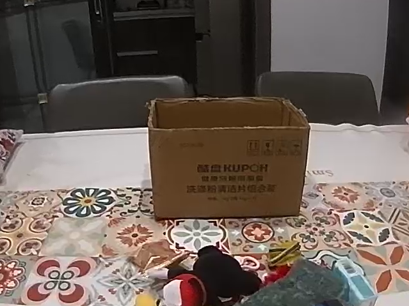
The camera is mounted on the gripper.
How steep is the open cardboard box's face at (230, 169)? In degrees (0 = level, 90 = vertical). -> 89°
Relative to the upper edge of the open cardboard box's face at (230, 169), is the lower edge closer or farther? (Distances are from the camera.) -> Farther
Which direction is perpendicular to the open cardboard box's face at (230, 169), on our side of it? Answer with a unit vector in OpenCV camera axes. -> x=0.05, y=0.44, z=-0.90
